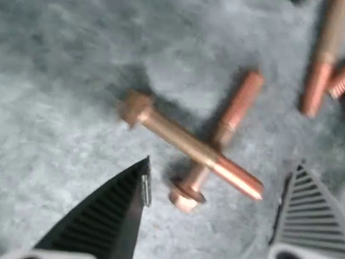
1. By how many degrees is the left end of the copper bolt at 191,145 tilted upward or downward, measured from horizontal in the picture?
up by 34°
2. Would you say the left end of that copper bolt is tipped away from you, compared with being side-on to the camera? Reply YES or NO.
NO
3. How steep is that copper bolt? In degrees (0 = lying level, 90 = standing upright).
5°
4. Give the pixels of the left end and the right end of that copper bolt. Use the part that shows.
124,100 and 263,195
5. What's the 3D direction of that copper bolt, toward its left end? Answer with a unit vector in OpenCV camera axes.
x=-0.80, y=-0.55, z=-0.25
